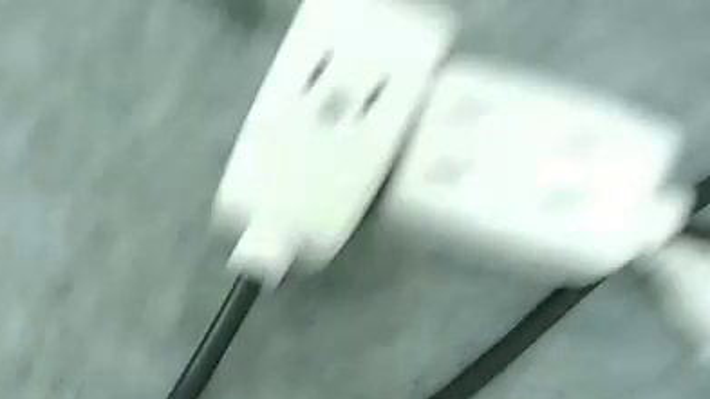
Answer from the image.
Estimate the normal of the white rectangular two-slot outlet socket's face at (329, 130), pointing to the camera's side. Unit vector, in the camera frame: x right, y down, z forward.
[0.19, -0.27, -0.95]
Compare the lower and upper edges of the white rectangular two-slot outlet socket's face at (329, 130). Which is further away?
upper
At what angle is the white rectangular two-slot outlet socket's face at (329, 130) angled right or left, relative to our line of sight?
right by 9°
